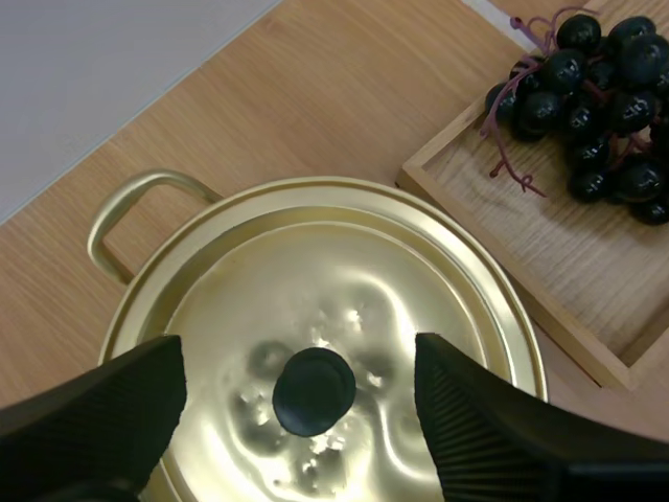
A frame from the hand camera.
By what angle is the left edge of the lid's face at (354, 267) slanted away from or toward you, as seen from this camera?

0°

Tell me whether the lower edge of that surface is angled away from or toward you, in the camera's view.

toward

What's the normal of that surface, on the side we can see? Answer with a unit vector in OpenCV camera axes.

[-0.05, -0.26, -0.96]

